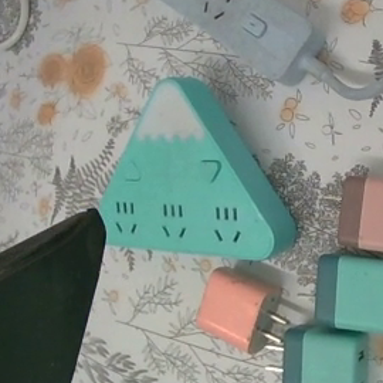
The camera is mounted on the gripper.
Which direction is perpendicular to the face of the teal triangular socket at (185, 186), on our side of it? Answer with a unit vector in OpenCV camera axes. [-0.59, 0.12, -0.80]
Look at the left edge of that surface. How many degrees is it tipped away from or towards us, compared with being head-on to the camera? 37° away.
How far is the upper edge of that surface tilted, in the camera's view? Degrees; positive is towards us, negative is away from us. 8
